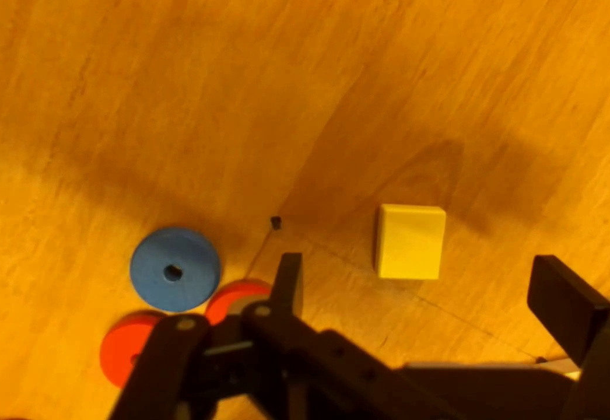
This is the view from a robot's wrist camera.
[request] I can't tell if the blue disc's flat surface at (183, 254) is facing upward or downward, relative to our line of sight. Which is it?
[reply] Down
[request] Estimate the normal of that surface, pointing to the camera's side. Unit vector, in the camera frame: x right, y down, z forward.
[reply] x=0.00, y=0.21, z=-0.98
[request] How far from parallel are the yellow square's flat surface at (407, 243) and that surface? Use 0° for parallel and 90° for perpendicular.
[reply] 1 degree
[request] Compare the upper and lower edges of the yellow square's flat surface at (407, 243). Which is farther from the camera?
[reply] Lower
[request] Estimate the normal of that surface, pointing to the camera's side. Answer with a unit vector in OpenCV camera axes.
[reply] x=-0.01, y=0.22, z=-0.98
